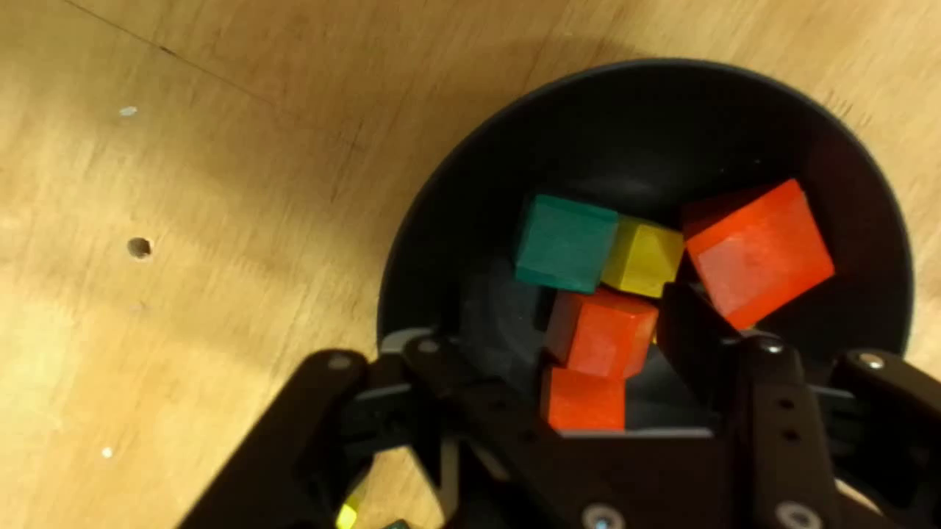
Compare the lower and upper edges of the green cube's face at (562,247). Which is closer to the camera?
Upper

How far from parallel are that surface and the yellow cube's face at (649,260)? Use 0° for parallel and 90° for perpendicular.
5°

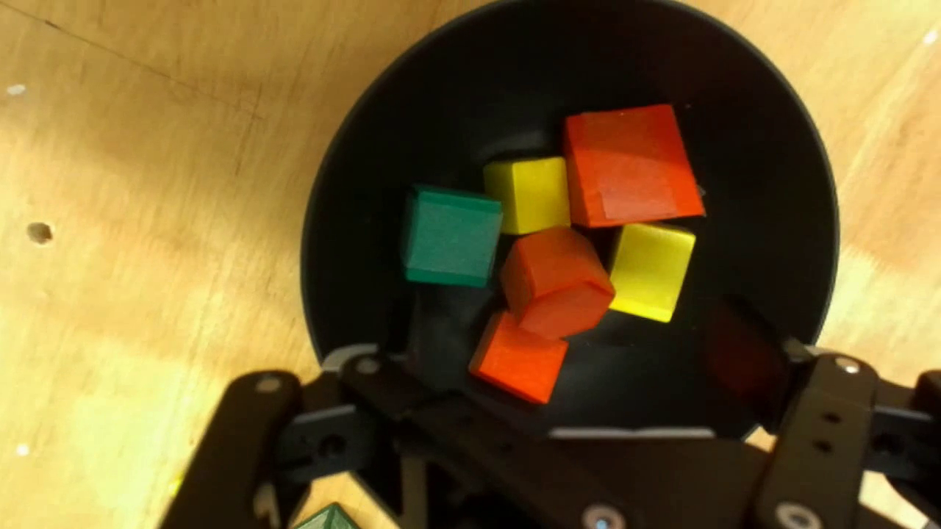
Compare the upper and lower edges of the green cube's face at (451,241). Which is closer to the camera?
Upper

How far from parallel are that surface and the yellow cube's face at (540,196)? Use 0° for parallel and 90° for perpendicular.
3°

